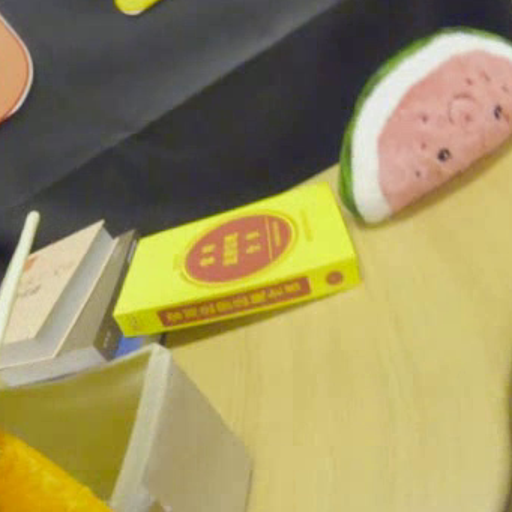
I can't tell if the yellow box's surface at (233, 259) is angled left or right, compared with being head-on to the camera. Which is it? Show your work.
Normal (right, down, forward): (-0.30, -0.74, -0.60)
Result: left
